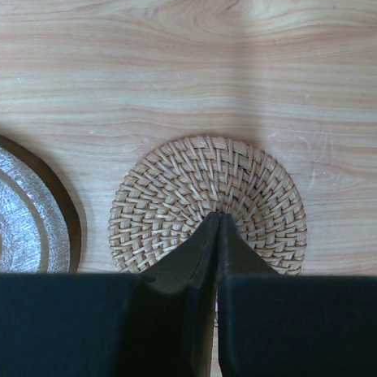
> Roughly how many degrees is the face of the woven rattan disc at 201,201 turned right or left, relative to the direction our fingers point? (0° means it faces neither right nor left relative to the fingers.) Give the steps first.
Normal (right, down, forward): [-0.15, 0.21, -0.97]
Fingers: [0.09, -0.78, 0.62]
Result: 1 degree left
